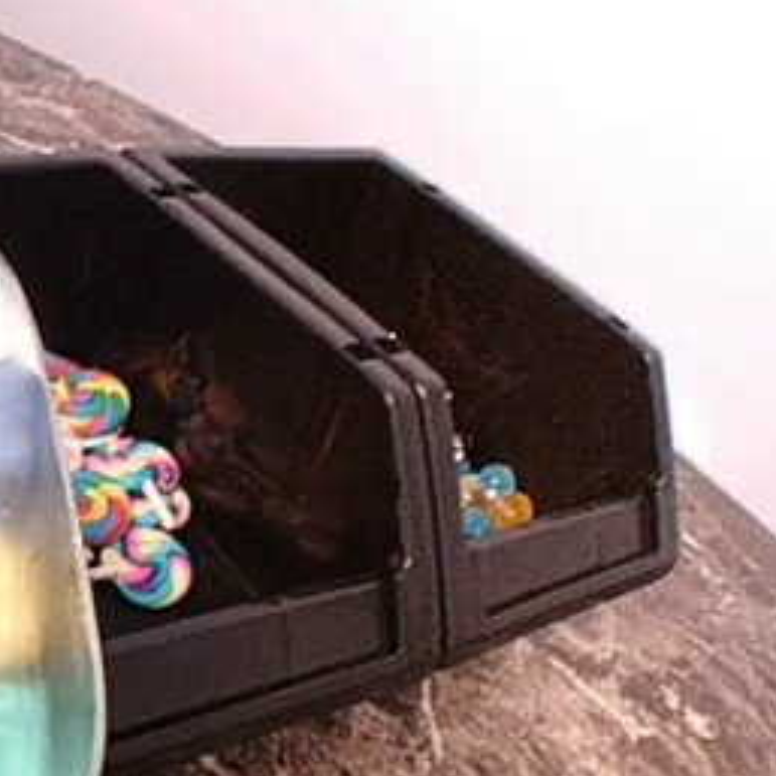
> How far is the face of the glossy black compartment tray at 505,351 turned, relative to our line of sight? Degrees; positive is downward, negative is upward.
5
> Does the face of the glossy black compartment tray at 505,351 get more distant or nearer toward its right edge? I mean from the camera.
Nearer
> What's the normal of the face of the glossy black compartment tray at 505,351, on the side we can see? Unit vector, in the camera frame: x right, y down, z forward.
(-0.68, 0.09, -0.73)
